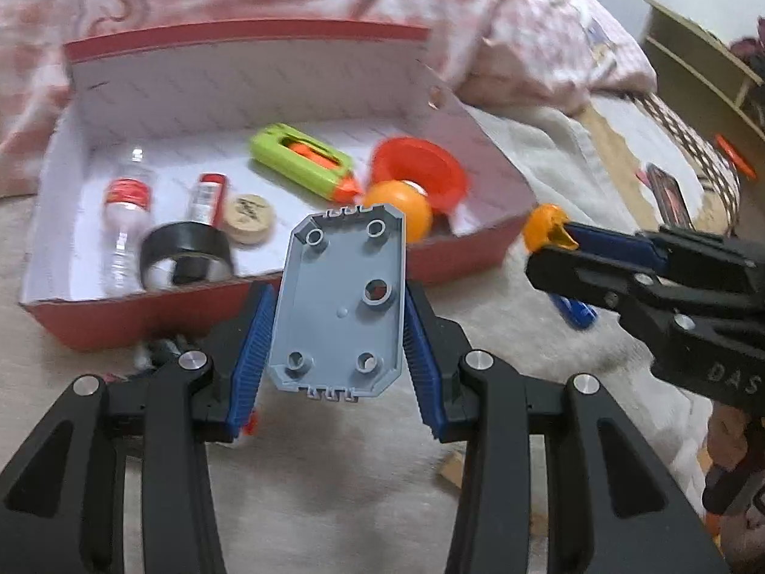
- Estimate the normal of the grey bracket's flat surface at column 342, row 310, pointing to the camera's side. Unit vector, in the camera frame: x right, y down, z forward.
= [-0.18, -0.37, -0.91]
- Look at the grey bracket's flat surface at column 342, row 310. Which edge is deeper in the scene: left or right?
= Left.
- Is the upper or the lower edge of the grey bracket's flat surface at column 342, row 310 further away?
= Upper.
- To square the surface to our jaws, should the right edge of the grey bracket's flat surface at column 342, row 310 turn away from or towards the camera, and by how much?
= Turn it 18 deg away from the camera.
